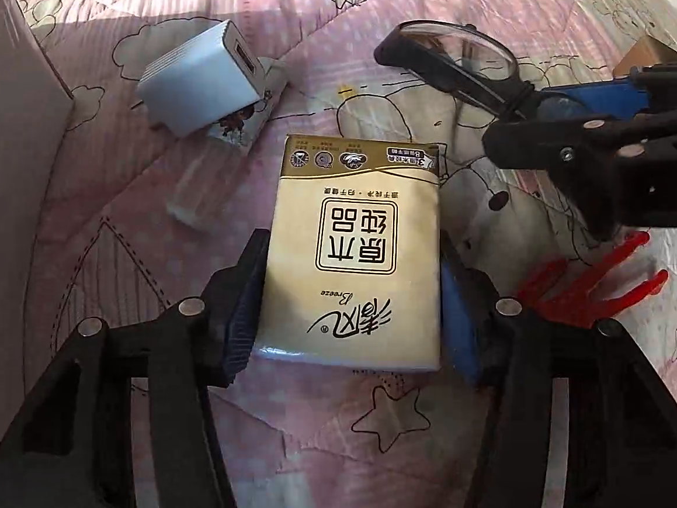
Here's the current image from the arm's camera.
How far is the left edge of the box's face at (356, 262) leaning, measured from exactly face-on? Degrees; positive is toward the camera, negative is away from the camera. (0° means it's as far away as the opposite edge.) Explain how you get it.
Normal (right, down, forward): (-0.04, -0.22, -0.97)
Result: 0
